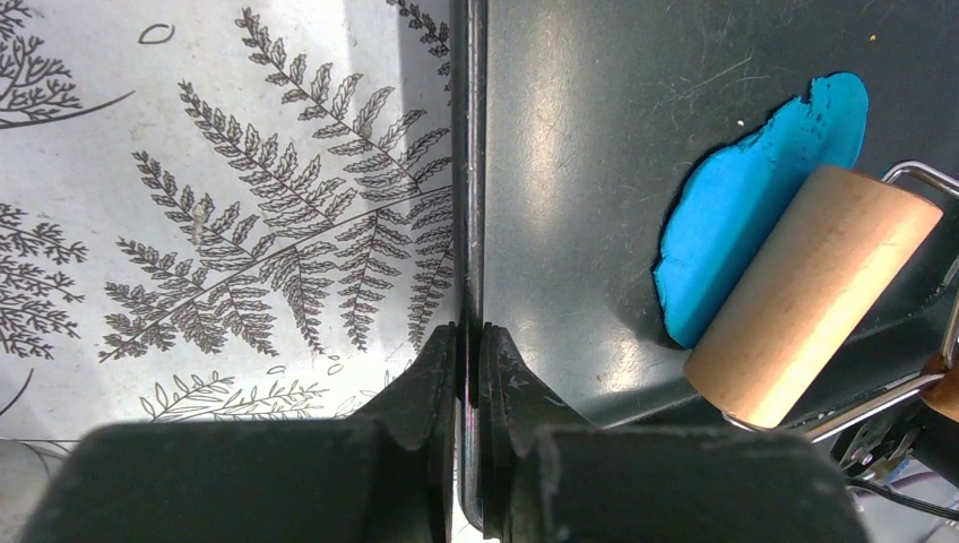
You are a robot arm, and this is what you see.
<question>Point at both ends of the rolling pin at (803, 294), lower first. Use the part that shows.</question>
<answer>(718, 411) and (903, 157)</answer>
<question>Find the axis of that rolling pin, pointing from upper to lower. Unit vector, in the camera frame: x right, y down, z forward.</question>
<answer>(-0.41, 0.86, 0.30)</answer>
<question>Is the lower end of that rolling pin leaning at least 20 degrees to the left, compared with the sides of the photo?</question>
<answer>Yes</answer>
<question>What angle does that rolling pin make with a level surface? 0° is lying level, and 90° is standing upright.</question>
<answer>1 degree</answer>
